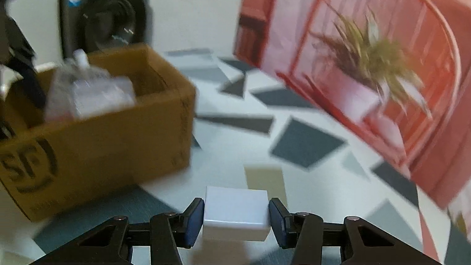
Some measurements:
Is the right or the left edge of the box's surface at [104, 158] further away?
Right
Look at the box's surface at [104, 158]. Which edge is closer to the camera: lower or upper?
Upper
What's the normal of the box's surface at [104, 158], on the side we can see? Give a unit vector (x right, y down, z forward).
[0.59, 0.55, -0.60]
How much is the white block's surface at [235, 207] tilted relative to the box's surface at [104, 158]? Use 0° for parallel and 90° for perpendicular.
88°
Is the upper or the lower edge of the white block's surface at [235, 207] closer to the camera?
Lower
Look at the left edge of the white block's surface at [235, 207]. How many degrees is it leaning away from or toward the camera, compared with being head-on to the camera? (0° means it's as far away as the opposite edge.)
5° toward
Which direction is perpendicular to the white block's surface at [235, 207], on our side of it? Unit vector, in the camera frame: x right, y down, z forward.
[0.07, -0.80, -0.59]
